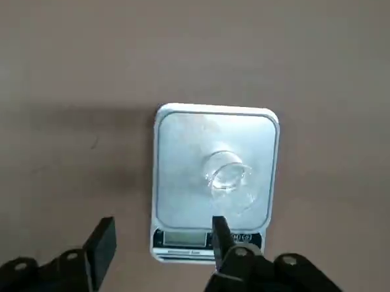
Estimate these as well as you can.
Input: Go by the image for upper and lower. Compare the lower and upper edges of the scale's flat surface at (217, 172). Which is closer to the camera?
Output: the upper edge
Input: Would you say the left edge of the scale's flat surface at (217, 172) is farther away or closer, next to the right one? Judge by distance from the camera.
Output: closer
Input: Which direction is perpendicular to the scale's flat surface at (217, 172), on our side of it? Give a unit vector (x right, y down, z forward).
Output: (0.09, 0.20, -0.98)
